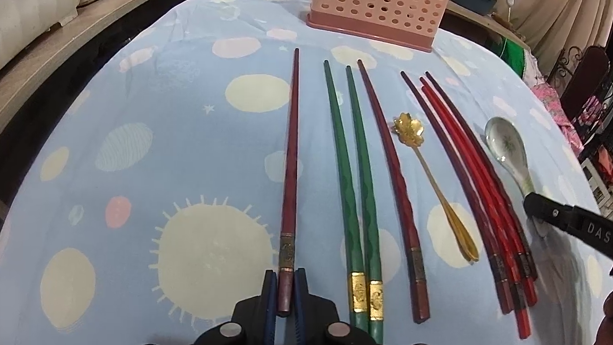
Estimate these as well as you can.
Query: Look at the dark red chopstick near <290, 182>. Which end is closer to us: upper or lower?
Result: Lower.
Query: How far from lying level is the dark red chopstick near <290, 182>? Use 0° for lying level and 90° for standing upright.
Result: 0°.
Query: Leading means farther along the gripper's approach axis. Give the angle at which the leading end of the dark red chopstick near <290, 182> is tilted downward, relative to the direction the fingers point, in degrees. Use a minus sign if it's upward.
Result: -43
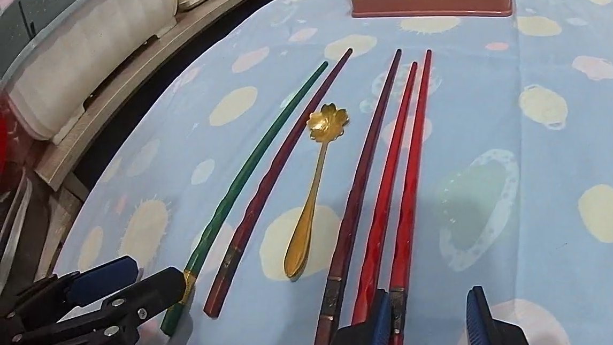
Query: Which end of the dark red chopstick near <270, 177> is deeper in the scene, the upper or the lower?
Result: Upper.
